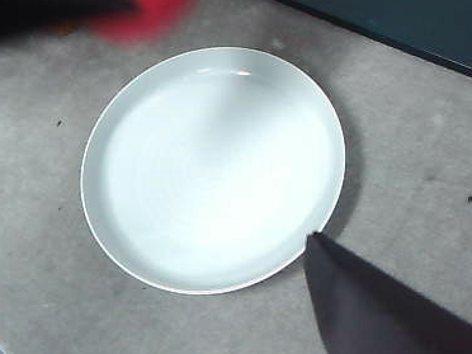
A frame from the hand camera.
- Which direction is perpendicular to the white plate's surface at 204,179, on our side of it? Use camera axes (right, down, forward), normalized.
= x=-0.20, y=-0.39, z=-0.90
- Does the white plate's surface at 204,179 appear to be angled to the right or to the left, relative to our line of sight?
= Left
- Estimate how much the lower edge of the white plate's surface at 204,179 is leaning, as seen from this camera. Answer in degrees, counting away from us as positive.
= -23
